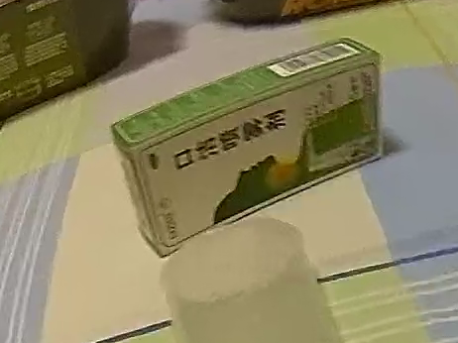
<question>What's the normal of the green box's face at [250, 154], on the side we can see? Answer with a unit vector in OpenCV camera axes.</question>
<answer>[0.41, 0.35, -0.84]</answer>
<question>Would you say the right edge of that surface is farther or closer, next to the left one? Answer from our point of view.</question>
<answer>Farther.</answer>
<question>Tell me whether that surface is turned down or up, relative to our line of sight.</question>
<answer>Down.</answer>
